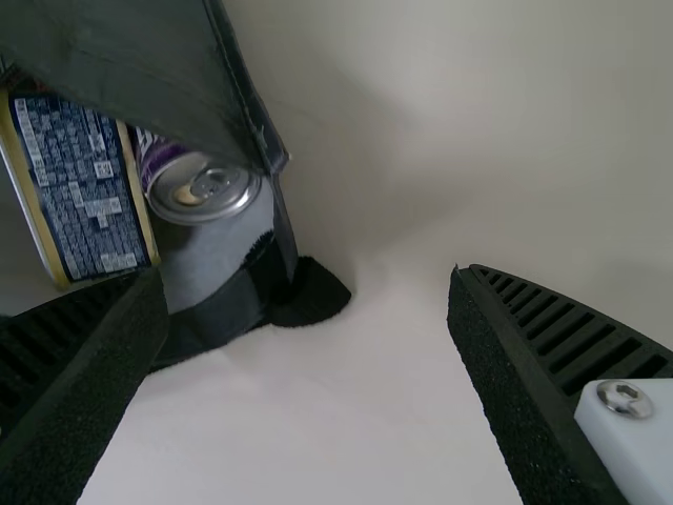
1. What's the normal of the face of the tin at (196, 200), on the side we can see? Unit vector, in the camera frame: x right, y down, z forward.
x=0.35, y=0.79, z=-0.50
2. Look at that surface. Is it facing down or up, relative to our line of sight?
down
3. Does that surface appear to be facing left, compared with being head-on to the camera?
no
